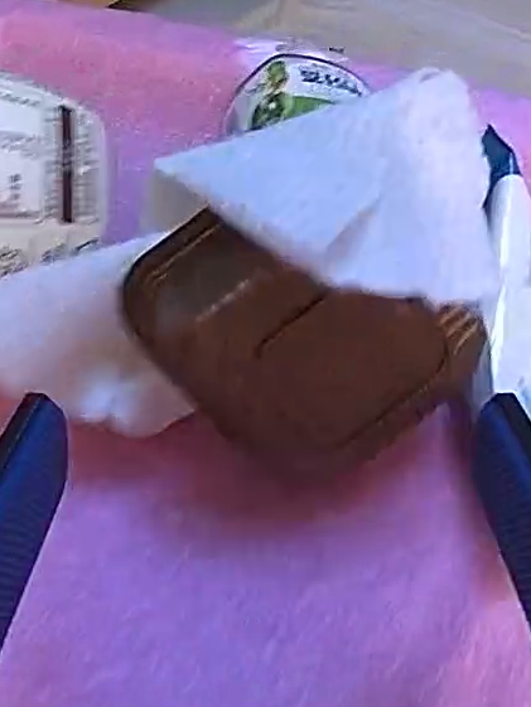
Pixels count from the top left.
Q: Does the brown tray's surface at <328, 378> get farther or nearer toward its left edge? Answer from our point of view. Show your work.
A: Normal (right, down, forward): (0.22, 0.49, -0.84)
Result: nearer
